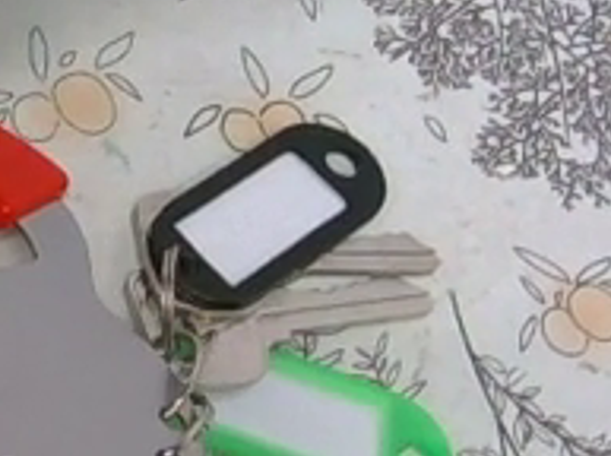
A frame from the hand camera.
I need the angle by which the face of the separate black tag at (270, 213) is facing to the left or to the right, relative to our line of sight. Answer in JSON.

{"direction": "right", "degrees": 25}

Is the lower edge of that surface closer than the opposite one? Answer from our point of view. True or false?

True

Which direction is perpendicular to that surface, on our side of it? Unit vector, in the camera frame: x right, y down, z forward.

[0.41, -0.40, -0.82]

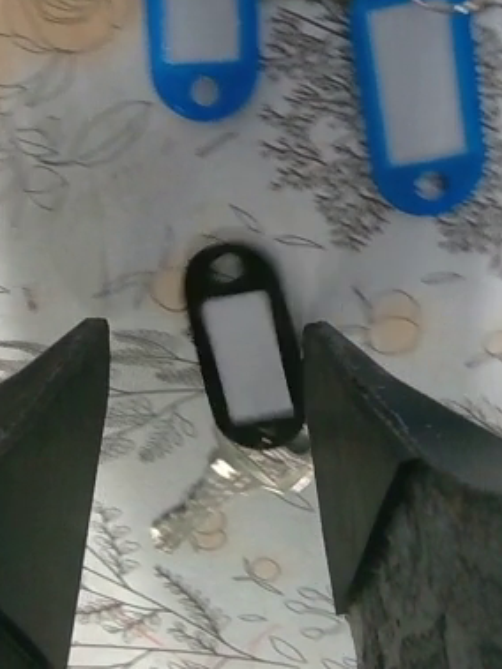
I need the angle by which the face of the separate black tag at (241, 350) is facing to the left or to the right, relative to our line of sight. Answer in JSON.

{"direction": "left", "degrees": 5}

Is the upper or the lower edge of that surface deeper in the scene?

The lower edge

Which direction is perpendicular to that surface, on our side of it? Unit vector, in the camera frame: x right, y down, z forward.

[-0.06, 0.39, -0.92]

